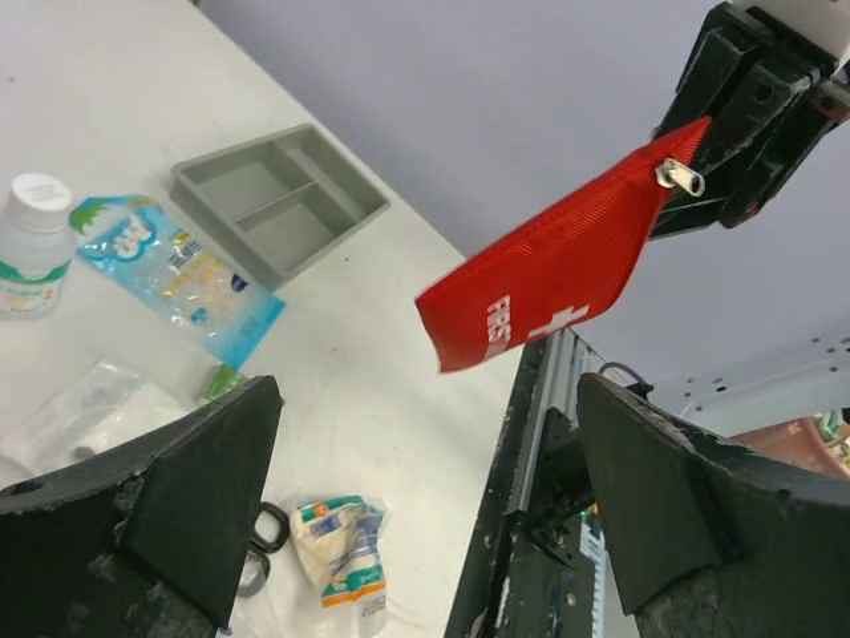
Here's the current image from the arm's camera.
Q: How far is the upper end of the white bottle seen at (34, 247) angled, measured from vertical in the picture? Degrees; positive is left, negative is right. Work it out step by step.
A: Ends: upper (42, 174); lower (26, 320)
Result: -7
